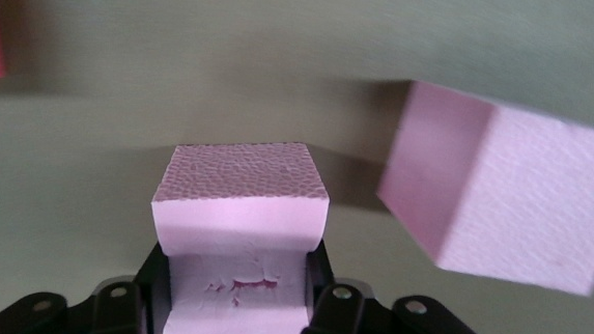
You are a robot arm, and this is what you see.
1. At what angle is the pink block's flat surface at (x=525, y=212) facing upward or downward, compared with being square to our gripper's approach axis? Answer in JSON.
{"direction": "down", "degrees": 10}
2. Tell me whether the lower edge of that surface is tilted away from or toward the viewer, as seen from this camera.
Away.
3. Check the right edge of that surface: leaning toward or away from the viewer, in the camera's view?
Away.
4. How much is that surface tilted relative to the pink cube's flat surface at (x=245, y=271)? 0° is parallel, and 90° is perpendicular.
1°.
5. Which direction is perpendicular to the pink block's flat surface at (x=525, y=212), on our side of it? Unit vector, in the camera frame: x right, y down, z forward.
(0.12, 0.36, -0.93)
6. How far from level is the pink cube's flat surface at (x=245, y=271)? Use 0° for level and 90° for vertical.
1°.
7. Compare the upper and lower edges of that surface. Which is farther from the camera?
Lower.
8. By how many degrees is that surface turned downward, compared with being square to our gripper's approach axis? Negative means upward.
10
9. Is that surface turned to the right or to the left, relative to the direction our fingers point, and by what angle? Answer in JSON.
{"direction": "right", "degrees": 4}
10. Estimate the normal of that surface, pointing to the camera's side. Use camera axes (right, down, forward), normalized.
(0.14, 0.37, -0.92)
